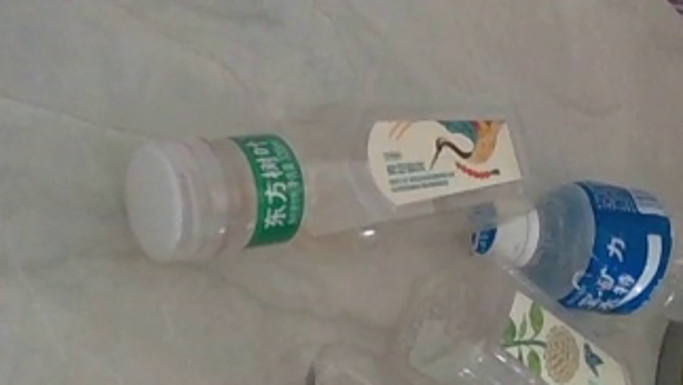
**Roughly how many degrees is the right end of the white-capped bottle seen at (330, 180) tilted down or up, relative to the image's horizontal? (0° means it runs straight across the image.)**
up by 9 degrees

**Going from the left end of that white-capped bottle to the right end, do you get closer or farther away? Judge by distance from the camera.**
farther away

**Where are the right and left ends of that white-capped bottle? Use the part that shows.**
(520, 150) and (127, 211)

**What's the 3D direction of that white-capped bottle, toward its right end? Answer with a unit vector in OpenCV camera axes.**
x=0.87, y=-0.15, z=0.46

